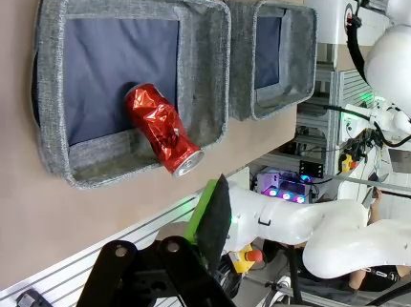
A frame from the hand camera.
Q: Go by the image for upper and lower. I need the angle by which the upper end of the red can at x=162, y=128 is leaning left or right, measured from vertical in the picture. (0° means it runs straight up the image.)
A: Left by 34 degrees.
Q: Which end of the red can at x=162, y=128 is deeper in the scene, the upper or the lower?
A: The upper end.
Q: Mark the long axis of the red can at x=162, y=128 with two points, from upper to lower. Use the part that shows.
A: x=134, y=86 and x=191, y=169
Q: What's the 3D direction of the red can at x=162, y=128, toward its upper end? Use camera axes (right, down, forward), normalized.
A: (-0.59, -0.78, 0.21)
